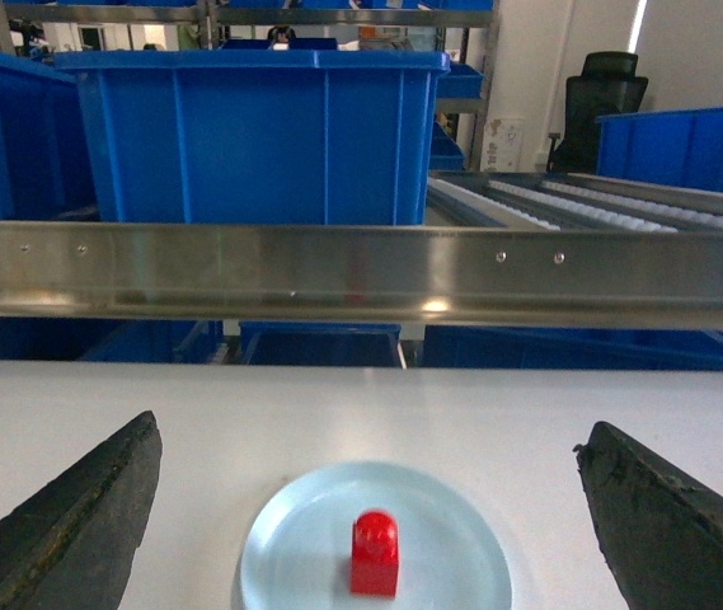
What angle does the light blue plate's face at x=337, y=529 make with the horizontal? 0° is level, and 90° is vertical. 3°
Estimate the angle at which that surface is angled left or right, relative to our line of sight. 1° right
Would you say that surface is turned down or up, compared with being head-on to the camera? up
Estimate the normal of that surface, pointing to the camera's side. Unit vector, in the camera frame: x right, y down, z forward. x=0.04, y=-0.88, z=-0.48
